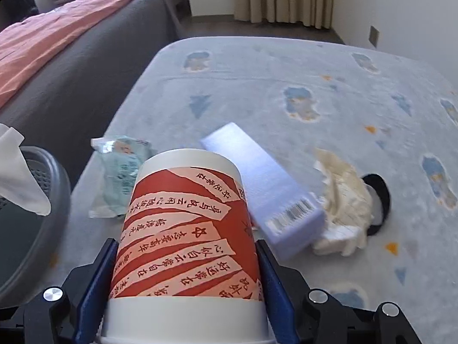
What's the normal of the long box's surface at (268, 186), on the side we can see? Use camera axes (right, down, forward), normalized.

[-0.33, -0.67, -0.66]

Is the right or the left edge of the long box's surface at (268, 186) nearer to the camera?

The right edge

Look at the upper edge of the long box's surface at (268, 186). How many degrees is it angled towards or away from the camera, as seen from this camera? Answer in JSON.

{"direction": "away", "degrees": 40}

